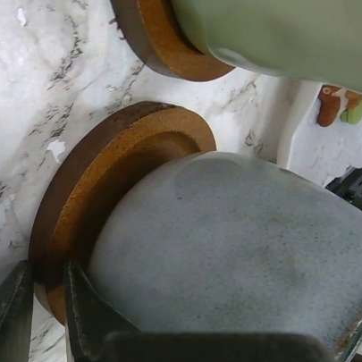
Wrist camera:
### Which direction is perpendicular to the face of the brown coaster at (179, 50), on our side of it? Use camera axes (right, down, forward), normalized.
(0.75, 0.43, -0.50)

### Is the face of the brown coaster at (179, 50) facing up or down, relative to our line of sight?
down

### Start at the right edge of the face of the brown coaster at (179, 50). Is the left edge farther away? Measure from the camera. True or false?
false

